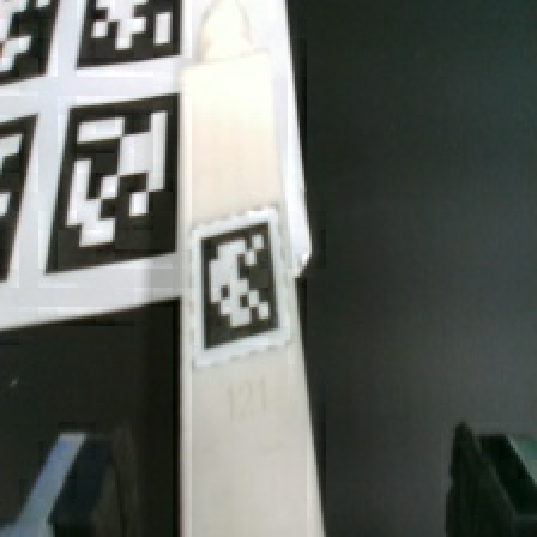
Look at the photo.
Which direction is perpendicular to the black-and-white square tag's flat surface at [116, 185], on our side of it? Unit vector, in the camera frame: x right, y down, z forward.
[-0.04, -0.54, -0.84]
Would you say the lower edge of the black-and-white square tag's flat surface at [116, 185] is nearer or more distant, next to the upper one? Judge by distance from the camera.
nearer
